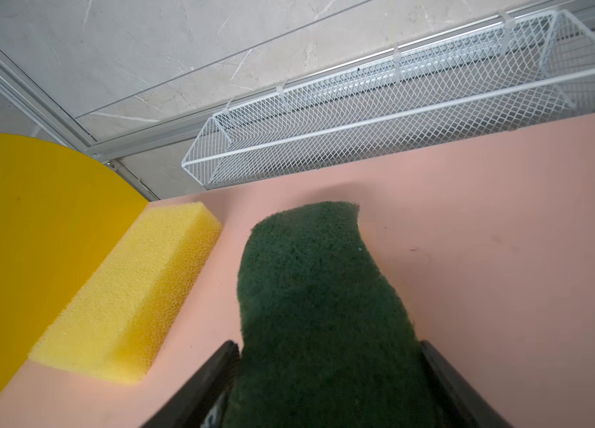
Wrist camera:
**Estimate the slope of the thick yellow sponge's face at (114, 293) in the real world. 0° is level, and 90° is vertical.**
1 degree.

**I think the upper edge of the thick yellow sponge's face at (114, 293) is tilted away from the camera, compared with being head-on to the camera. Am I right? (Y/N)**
Y

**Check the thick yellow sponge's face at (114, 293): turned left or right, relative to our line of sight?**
Left.

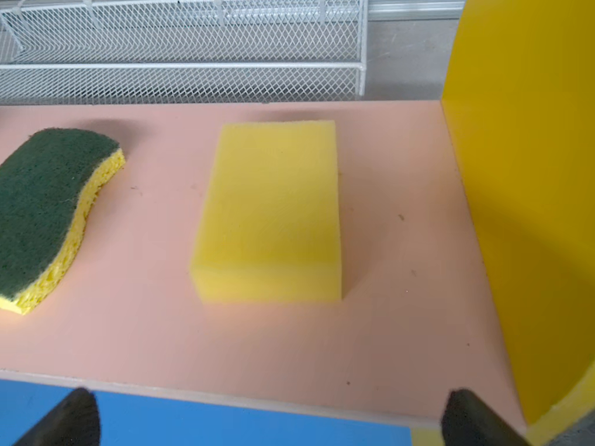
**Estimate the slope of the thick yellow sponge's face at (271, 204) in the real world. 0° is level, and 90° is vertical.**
1 degree.

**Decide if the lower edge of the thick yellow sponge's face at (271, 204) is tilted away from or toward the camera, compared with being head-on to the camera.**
Toward.

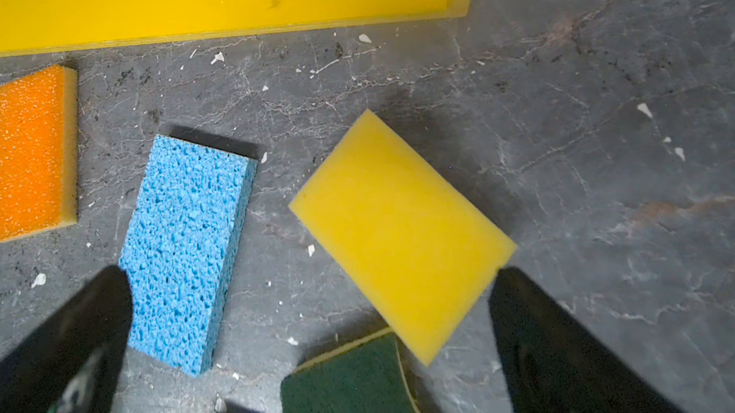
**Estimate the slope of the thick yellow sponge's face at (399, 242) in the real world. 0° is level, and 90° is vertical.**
0 degrees.

